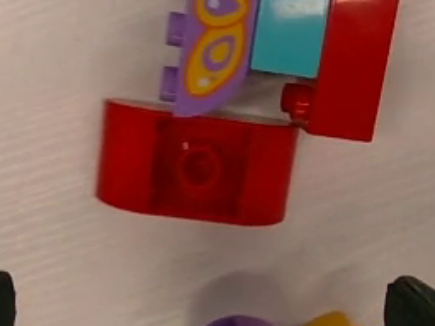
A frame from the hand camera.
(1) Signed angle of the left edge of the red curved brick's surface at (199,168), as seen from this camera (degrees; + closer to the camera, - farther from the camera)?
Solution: 4
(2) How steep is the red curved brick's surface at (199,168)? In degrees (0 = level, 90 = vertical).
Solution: 2 degrees
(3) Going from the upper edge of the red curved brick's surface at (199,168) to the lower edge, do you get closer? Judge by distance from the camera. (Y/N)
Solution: N
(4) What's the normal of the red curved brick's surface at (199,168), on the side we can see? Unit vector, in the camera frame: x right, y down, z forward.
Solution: x=0.09, y=0.22, z=-0.97
